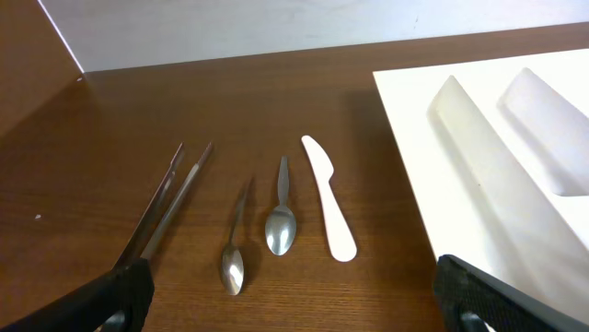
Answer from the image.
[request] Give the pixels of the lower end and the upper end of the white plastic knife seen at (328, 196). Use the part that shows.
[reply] (345, 262) and (311, 133)
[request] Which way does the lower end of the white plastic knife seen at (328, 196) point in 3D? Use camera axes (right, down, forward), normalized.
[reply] (0.11, 0.67, -0.73)
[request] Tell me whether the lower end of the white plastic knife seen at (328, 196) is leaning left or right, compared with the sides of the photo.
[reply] Right
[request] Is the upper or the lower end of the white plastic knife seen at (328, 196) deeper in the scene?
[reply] Upper
